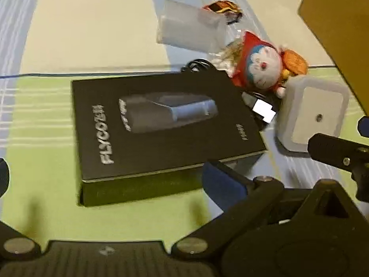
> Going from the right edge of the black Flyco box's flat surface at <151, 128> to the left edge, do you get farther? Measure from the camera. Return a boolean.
False
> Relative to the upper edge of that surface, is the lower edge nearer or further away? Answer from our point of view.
Nearer.
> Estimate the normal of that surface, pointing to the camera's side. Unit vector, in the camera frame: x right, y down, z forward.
(0.26, -0.51, -0.82)
